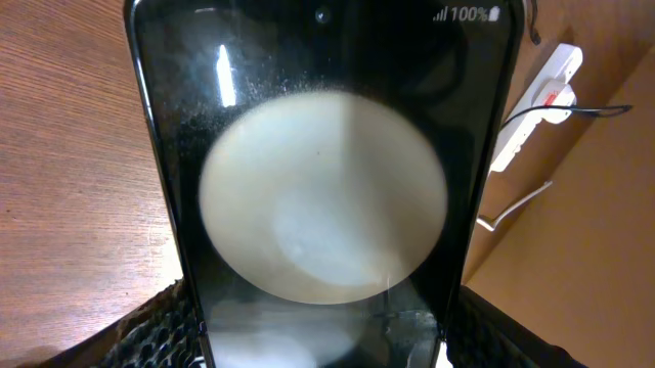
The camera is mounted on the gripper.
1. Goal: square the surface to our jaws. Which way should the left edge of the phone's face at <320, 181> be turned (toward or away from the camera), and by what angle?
turn it away from the camera by 1°
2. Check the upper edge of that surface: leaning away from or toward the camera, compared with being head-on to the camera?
toward
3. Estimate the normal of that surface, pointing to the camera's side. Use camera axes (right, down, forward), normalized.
x=0.01, y=0.41, z=-0.91
